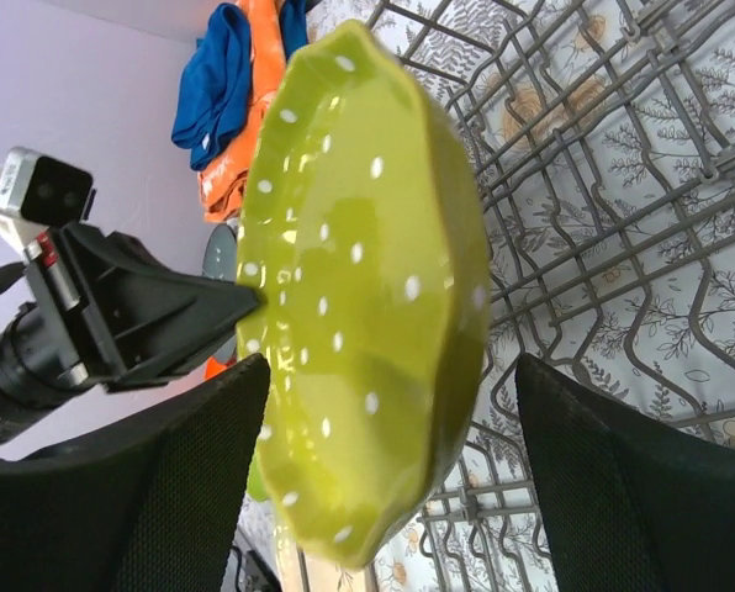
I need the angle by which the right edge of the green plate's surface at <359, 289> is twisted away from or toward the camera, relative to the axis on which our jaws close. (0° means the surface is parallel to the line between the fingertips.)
Toward by 61 degrees
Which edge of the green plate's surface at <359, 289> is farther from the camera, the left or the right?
Left
